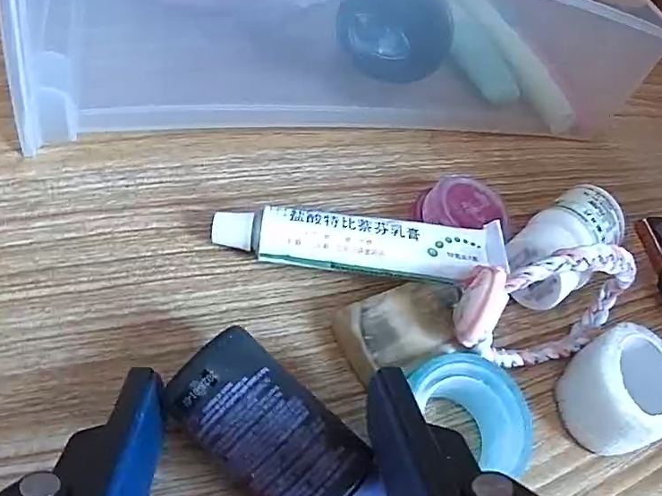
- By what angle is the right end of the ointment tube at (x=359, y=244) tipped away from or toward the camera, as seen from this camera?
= 9° away from the camera
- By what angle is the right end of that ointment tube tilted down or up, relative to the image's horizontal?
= 6° down
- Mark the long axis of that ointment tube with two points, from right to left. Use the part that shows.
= (x=508, y=261) and (x=210, y=228)
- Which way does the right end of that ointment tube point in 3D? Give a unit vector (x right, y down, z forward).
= x=0.99, y=0.11, z=0.10
